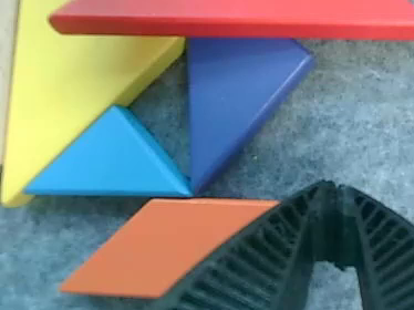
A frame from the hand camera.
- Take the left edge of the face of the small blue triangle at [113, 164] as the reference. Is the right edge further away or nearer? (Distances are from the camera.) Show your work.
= Normal (right, down, forward): [-0.37, -0.08, -0.93]
Result: Nearer
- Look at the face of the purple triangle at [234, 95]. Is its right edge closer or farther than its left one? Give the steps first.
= Normal (right, down, forward): [-0.34, -0.04, -0.94]
Result: Closer
